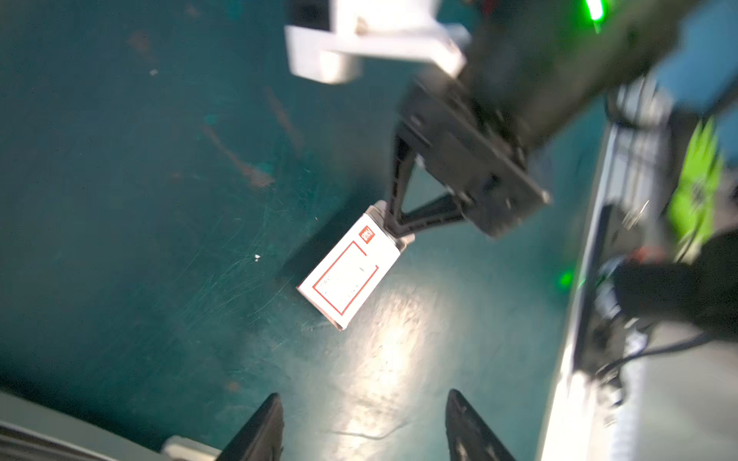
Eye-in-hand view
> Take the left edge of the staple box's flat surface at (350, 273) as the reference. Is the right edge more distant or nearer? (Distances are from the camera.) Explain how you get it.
Normal (right, down, forward): x=0.35, y=-0.19, z=-0.92
Result: More distant
